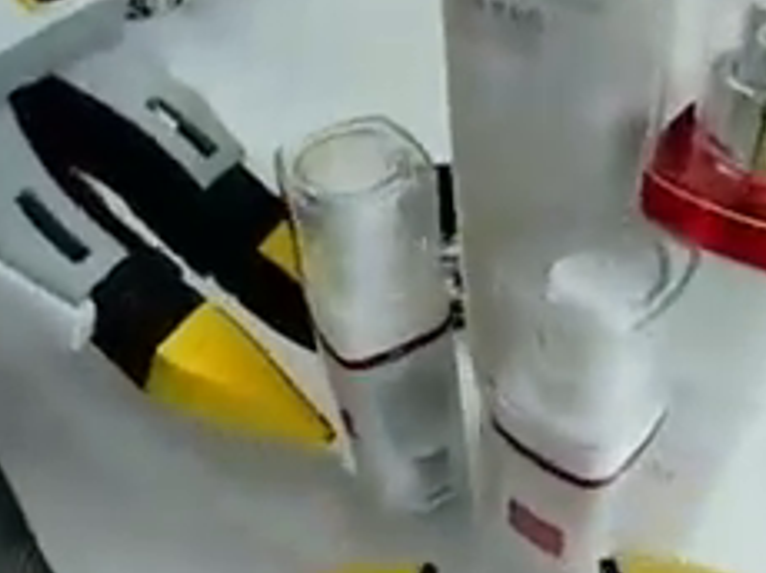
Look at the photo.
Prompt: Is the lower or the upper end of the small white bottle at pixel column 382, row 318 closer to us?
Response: The upper end

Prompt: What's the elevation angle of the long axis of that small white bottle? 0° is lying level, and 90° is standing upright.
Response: 85 degrees

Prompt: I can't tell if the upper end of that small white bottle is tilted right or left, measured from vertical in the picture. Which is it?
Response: Left

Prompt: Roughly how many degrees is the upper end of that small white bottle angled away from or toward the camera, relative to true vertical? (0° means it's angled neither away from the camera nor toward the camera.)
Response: Away from the camera by 4 degrees

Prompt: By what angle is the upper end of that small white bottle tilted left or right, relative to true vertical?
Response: Right by 2 degrees

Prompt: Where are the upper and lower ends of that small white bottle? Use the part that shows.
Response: column 357, row 118 and column 415, row 516

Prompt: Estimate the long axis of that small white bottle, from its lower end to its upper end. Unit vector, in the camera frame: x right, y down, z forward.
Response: x=-0.10, y=-0.76, z=-0.64

